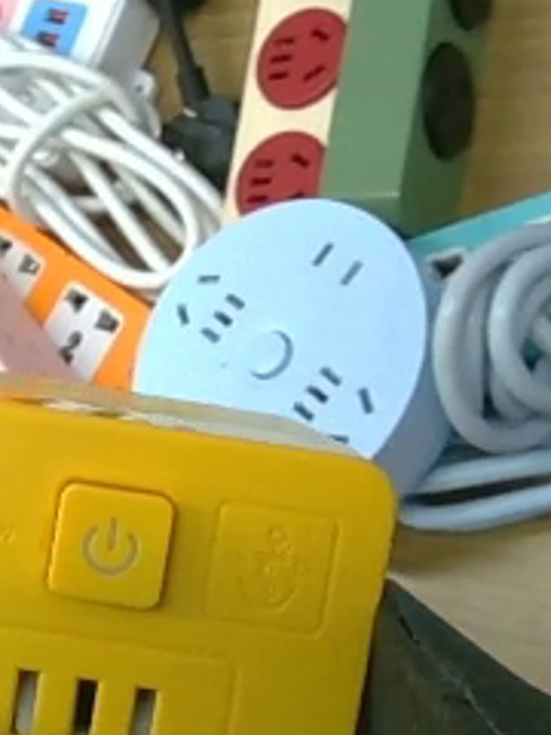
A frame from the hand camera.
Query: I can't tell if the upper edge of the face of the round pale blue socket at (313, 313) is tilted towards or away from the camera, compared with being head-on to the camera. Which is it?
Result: Away.
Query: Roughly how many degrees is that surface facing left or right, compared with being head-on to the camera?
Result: Left by 32 degrees.
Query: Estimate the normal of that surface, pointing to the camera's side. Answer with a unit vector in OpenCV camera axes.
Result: [-0.52, -0.31, -0.80]
